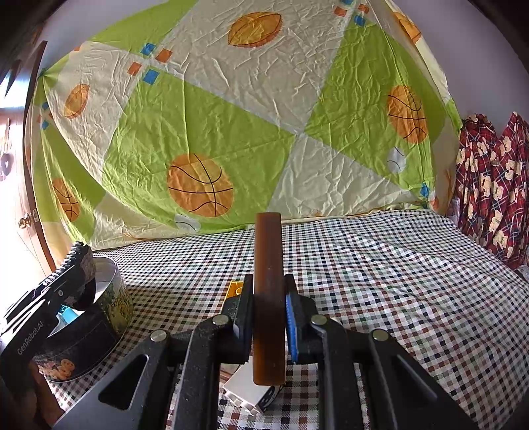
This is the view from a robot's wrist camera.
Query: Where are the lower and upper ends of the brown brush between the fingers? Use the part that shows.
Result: (x=269, y=385) and (x=267, y=212)
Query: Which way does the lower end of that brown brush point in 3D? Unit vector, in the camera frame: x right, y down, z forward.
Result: [0.00, 0.84, -0.54]
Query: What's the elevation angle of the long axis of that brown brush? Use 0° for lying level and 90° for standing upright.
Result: 39°
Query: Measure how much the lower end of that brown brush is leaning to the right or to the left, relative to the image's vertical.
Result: 1° right
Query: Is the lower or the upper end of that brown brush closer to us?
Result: lower
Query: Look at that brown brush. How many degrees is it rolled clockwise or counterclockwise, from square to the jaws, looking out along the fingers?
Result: 1° CCW
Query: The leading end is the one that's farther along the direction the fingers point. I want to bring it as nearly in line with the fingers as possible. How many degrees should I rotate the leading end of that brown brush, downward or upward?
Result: turn it 46° down
